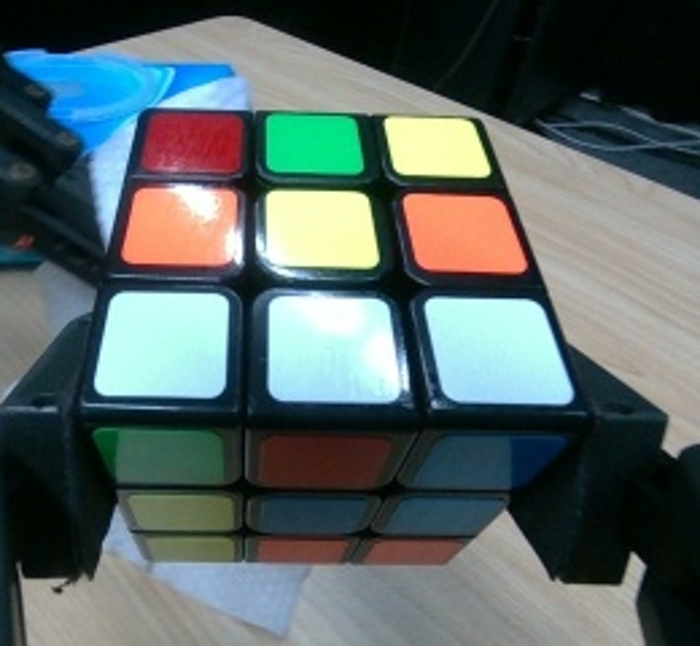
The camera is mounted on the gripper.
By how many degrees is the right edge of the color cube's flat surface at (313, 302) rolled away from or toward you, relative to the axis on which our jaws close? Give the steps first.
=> Normal (right, down, forward): x=0.17, y=-0.54, z=-0.83
Line between the fingertips: x=0.98, y=0.01, z=0.19
Result: Away by 1°.
